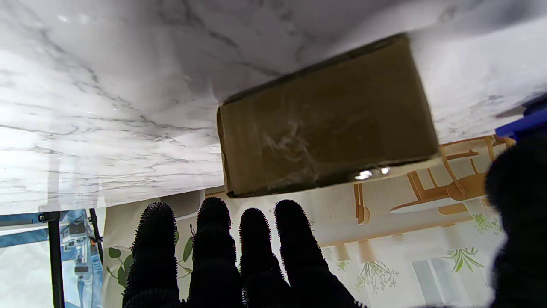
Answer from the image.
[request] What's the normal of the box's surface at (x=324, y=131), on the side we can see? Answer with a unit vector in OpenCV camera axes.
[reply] [-0.38, 0.01, -0.93]
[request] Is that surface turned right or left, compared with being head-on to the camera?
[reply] left
